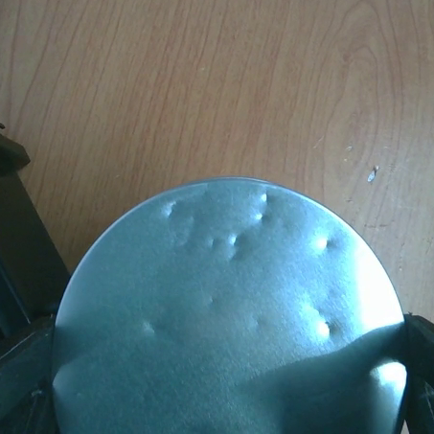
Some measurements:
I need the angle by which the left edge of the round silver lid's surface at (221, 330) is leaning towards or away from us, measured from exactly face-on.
away by 2°
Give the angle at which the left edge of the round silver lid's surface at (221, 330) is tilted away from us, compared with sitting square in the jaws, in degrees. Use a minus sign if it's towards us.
0
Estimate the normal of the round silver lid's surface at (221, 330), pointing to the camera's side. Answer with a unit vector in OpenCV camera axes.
[-0.04, -0.13, -0.99]
